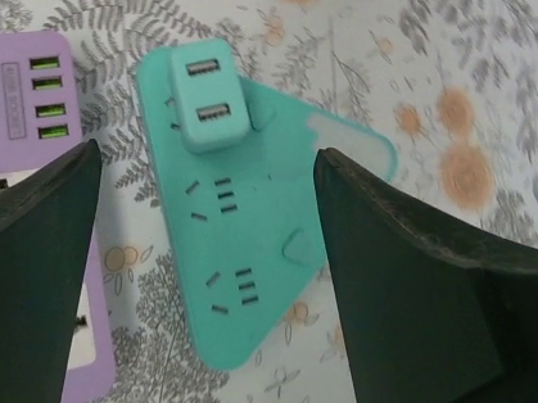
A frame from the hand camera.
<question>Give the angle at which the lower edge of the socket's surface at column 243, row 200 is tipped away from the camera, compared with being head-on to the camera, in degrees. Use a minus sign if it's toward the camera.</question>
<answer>6</answer>
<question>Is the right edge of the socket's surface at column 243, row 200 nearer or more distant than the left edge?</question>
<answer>more distant</answer>
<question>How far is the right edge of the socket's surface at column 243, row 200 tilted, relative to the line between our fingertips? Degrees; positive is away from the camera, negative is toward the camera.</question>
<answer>10</answer>
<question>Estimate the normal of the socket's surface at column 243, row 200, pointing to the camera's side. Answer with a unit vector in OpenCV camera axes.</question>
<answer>x=0.27, y=0.10, z=-0.96</answer>
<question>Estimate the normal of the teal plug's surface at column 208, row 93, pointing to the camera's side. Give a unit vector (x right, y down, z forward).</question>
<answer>x=0.23, y=0.04, z=-0.97</answer>
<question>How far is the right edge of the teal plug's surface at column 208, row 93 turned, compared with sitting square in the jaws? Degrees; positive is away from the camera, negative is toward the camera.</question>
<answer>7</answer>
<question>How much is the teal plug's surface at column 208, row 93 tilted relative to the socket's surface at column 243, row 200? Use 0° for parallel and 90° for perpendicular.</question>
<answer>4°</answer>
